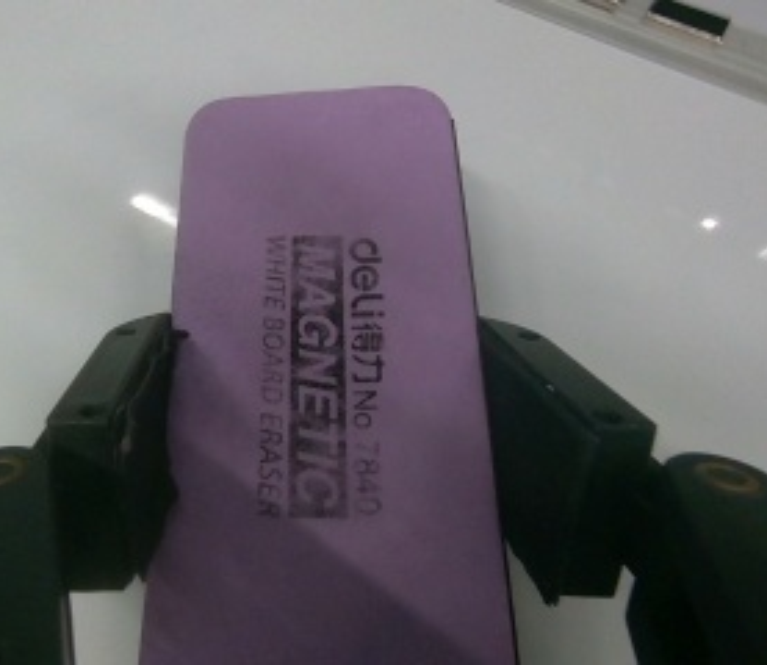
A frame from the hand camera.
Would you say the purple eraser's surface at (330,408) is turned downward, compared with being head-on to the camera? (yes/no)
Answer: No
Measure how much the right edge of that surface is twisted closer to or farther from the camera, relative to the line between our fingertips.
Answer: Closer to the camera by 7 deg
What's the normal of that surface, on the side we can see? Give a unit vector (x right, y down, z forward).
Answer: (0.09, -0.31, -0.95)
